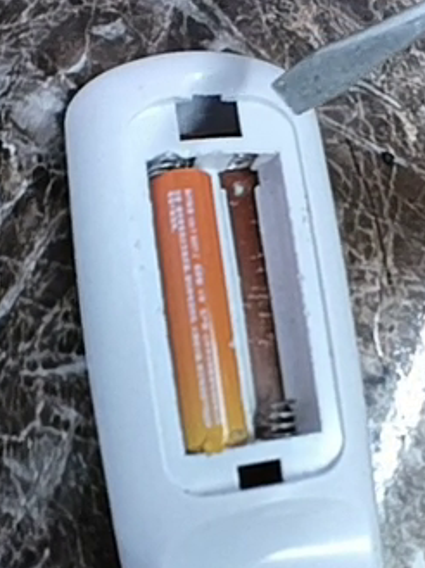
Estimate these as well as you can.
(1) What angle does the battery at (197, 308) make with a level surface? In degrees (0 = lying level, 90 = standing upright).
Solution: 1 deg
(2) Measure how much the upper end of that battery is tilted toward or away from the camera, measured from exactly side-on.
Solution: Away by 9 deg
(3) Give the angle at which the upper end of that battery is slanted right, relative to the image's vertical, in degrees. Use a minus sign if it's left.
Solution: -7
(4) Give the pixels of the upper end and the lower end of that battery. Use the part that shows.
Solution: (180, 163) and (217, 453)
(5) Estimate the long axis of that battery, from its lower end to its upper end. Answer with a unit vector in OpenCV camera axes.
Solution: (-0.13, -0.97, 0.18)
